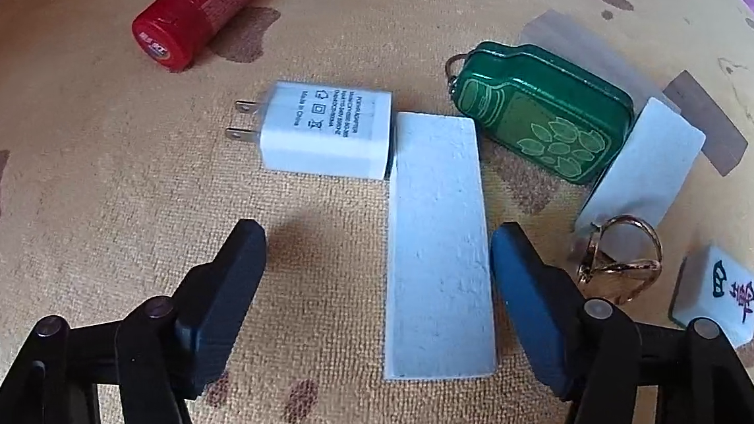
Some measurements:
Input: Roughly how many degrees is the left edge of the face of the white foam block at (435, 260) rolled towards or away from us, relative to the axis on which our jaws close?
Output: 2 degrees towards
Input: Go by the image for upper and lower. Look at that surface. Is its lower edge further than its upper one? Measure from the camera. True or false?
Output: false
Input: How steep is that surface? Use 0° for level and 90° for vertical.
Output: 1 degree
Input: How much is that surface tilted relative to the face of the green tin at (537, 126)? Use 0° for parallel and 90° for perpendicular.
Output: 84 degrees
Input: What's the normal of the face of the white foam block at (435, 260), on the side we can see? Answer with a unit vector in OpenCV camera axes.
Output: x=0.05, y=-0.43, z=-0.90
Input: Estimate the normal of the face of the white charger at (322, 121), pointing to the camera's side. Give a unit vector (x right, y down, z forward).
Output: x=0.10, y=-0.40, z=-0.91
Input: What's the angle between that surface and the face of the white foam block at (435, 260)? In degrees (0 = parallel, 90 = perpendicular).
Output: 3 degrees
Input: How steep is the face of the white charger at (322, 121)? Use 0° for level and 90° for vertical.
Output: 3 degrees
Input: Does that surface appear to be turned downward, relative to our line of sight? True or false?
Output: false
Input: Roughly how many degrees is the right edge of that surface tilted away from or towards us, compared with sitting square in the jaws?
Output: 5 degrees away
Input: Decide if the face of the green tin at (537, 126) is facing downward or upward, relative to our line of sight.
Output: down
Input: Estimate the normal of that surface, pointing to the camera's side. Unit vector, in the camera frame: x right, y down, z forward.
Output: x=-0.55, y=0.78, z=-0.30
